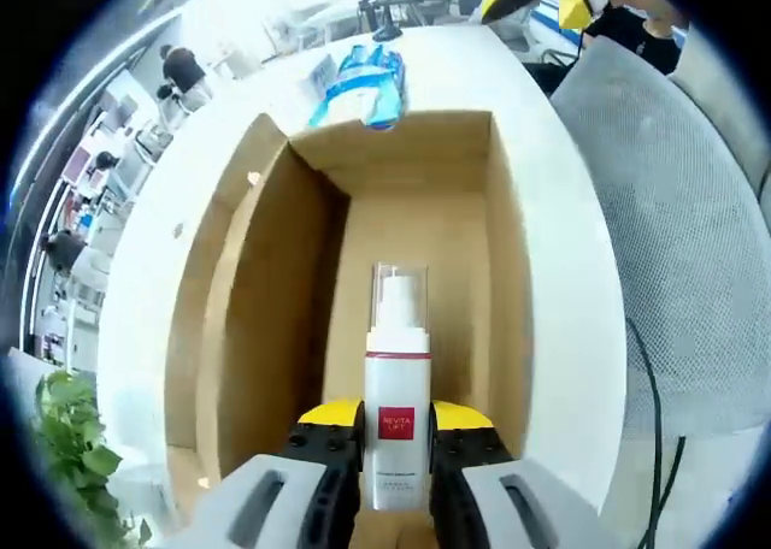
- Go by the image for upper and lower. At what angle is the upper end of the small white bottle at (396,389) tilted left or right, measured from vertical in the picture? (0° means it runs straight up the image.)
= 0 degrees
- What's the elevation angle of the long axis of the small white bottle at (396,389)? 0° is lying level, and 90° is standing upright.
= 2 degrees
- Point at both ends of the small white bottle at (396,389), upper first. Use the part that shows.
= (397,264) and (395,510)
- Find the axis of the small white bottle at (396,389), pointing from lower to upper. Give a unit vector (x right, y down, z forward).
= x=0.02, y=-0.92, z=0.39
